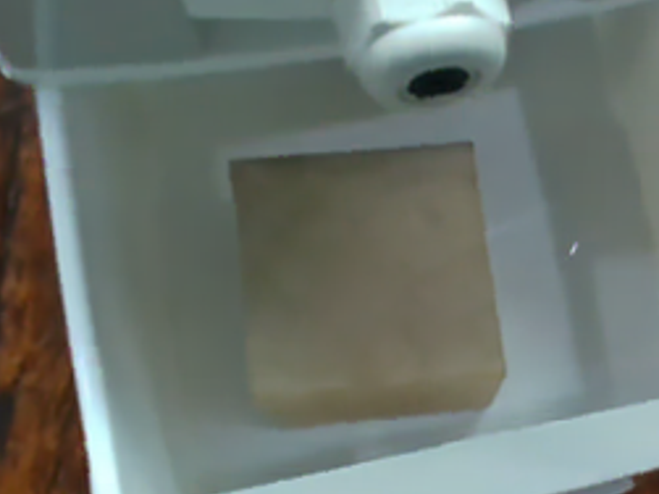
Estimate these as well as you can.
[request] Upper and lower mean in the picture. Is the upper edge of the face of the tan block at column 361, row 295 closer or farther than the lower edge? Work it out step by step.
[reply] Normal (right, down, forward): x=-0.02, y=-0.20, z=-0.98
Result: Farther.
